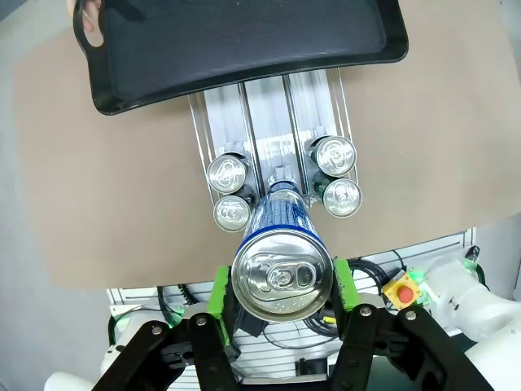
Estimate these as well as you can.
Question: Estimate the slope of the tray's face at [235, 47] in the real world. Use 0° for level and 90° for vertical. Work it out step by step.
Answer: Normal (right, down, forward): (-0.02, 0.26, -0.97)
Up: (-0.05, 0.18, -0.98)
Result: 5°

